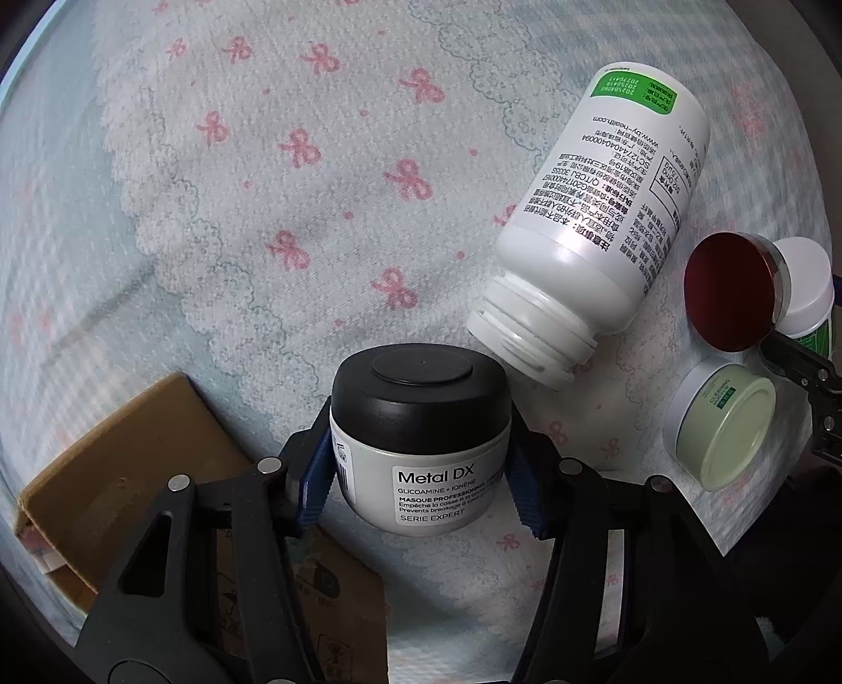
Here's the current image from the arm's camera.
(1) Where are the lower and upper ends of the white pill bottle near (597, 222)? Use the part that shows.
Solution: (515, 371) and (655, 67)
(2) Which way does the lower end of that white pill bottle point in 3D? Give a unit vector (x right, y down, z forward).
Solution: [-0.44, 0.84, 0.31]
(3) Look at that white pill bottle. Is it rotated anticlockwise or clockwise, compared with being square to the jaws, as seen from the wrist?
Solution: Clockwise.
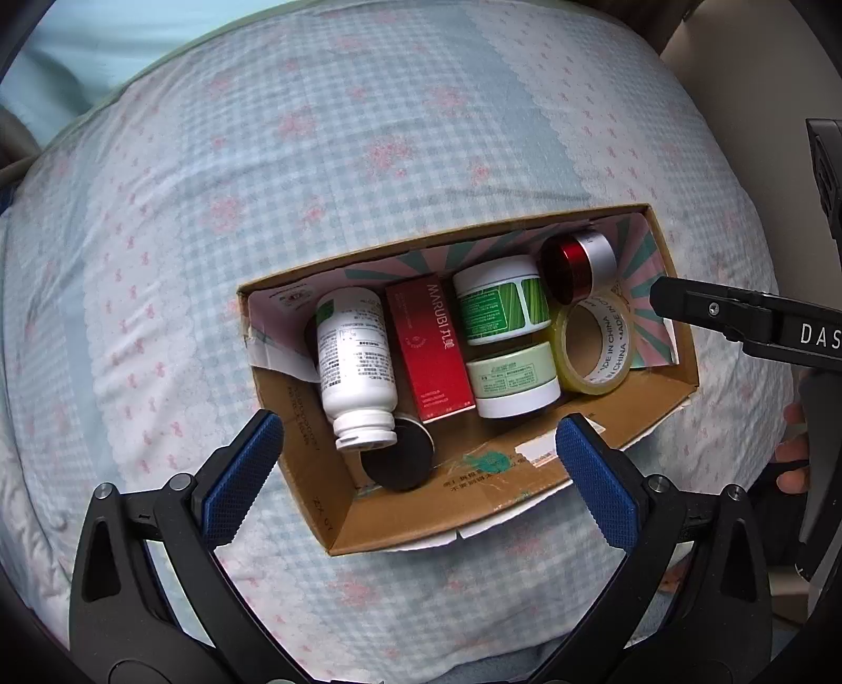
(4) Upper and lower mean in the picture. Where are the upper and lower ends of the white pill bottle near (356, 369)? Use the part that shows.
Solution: (349, 287) and (366, 451)
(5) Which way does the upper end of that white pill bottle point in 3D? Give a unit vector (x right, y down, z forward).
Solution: [-0.17, -0.92, 0.36]
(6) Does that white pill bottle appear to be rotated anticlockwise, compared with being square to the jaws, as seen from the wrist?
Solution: Yes.
